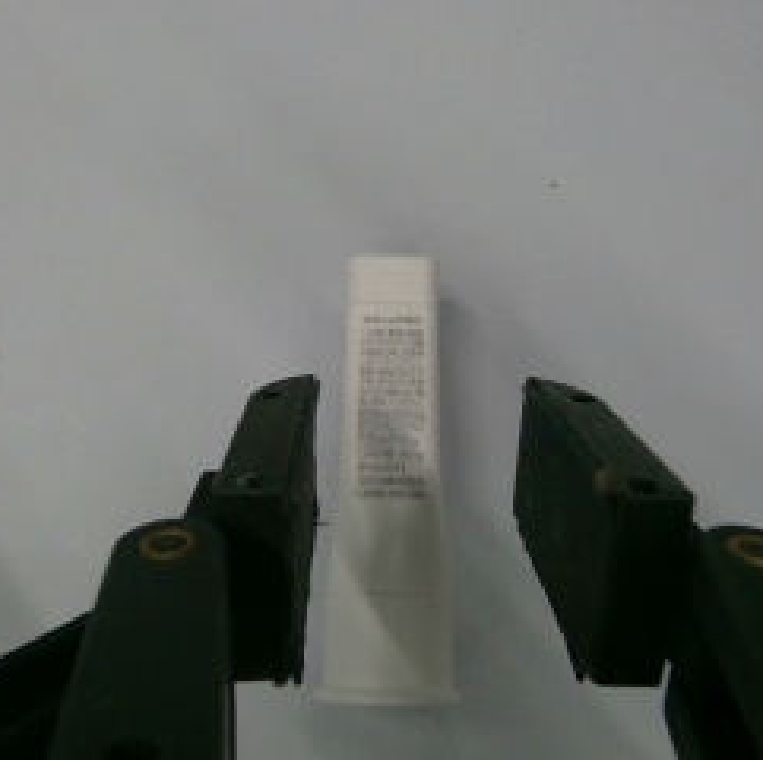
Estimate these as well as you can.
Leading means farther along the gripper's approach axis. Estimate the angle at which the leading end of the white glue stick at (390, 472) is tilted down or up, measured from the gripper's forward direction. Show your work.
Ends: upper (396, 257); lower (383, 705)
Axis, lower to upper (right, down, forward): x=0.03, y=-0.94, z=0.35
Fingers: x=-0.05, y=-0.31, z=0.95
Result: Up by 52 deg
